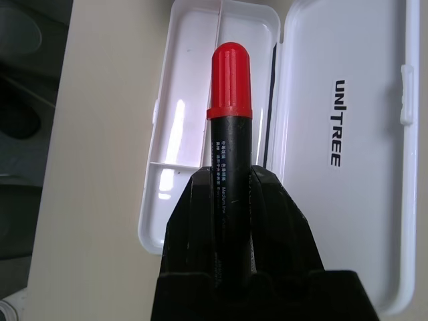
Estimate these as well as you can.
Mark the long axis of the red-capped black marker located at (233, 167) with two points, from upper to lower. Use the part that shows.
(230, 42) and (234, 295)
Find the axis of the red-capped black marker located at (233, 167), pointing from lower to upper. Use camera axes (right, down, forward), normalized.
(-0.01, -1.00, 0.08)
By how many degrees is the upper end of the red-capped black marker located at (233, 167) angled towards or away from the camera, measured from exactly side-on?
4° away
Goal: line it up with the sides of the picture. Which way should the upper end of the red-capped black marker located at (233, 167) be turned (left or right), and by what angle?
turn it 1° right
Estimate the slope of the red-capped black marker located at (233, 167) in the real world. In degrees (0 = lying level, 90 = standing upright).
1°
